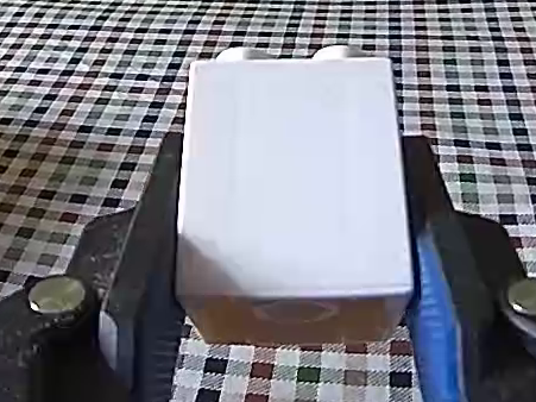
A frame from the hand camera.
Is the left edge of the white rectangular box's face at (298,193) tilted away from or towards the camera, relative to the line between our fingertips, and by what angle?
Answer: 0 deg.
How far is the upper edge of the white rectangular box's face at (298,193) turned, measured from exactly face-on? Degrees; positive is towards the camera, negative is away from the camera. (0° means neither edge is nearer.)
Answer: -23
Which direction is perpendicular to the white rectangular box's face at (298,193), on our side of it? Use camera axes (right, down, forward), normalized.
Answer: [-0.02, -0.38, -0.93]
